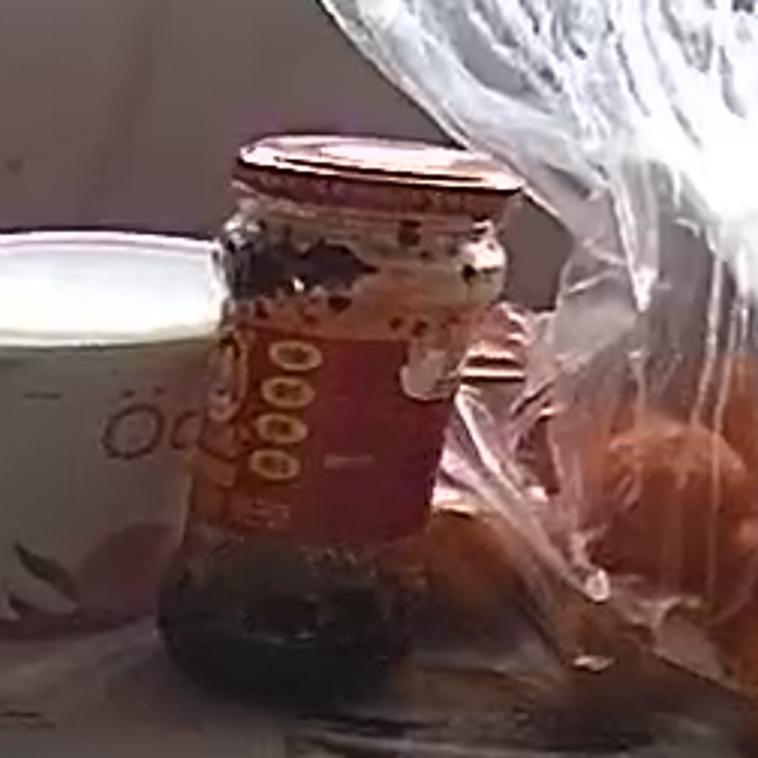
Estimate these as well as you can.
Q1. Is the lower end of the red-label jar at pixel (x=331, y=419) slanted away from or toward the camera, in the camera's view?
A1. Away.

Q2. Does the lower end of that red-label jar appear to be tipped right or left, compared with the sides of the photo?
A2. Left.

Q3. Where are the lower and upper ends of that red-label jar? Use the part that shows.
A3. (x=283, y=704) and (x=393, y=140)

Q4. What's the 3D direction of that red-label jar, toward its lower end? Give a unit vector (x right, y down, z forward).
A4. (-0.15, 0.96, 0.24)

